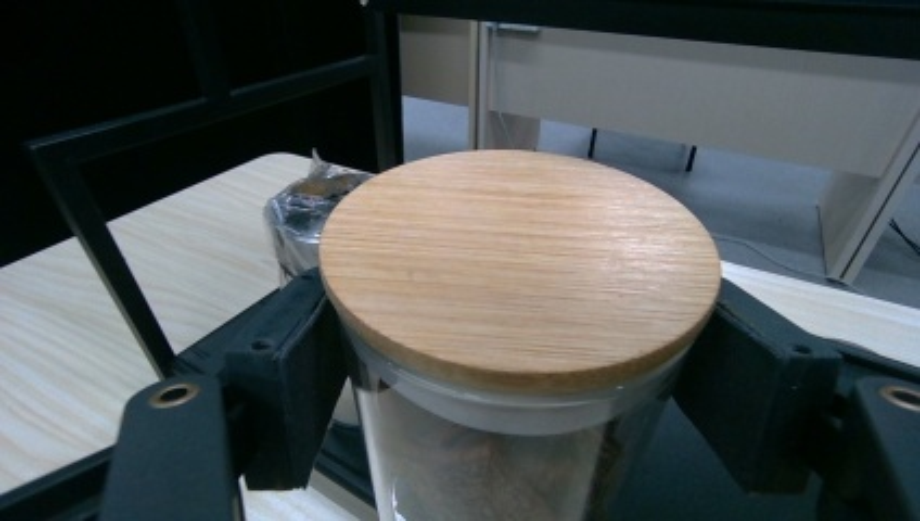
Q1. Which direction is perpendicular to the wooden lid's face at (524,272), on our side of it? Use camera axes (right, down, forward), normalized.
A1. x=0.02, y=-0.76, z=-0.65

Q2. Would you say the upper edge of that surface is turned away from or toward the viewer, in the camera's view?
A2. away from the viewer

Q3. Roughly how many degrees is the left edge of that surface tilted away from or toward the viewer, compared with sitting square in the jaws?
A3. toward the viewer by 1°

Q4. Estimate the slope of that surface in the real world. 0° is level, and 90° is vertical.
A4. 7°

